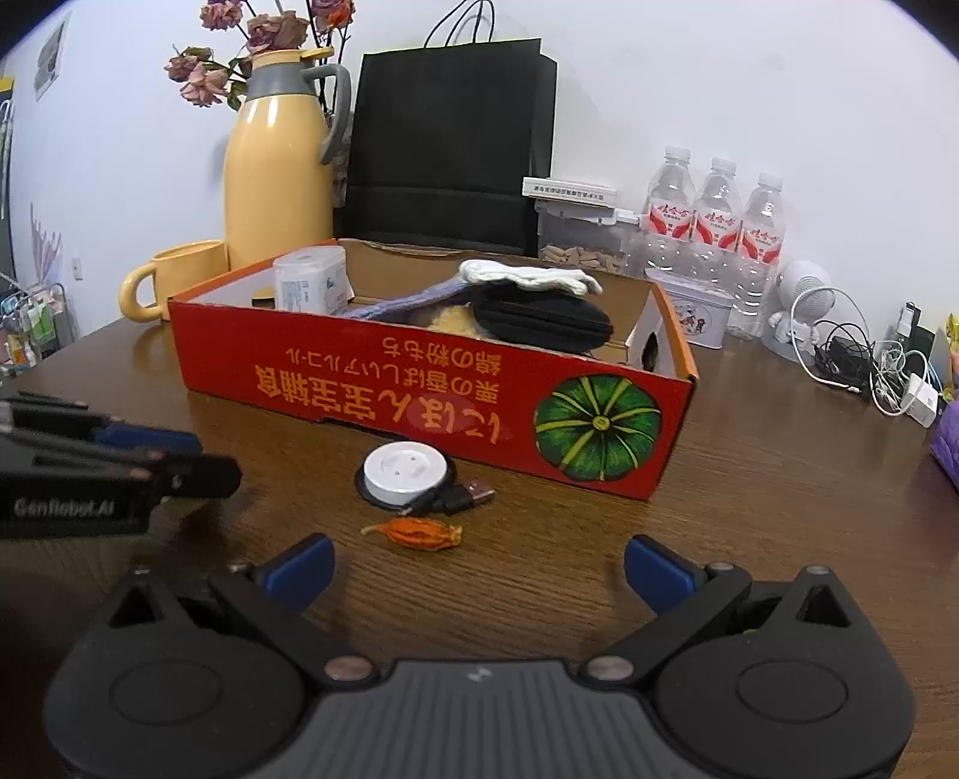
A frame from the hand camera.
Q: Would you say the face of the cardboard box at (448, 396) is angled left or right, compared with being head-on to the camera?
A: left
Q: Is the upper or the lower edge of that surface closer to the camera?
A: the upper edge
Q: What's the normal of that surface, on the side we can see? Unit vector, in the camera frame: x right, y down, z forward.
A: (-0.28, 0.46, -0.84)
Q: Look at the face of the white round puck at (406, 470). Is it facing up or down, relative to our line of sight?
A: up
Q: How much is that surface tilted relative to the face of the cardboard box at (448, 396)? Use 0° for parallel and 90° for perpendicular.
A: 89°
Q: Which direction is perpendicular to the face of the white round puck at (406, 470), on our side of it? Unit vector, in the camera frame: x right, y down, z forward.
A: (0.05, -0.86, -0.50)
